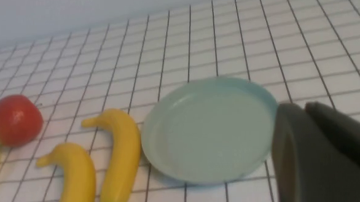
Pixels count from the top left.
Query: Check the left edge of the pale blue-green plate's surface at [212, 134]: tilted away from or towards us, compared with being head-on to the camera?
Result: Away.
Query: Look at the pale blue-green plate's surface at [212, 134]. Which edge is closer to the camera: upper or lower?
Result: Lower.
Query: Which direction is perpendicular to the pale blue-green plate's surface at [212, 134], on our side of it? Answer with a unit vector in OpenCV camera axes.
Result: [-0.25, -0.73, -0.64]
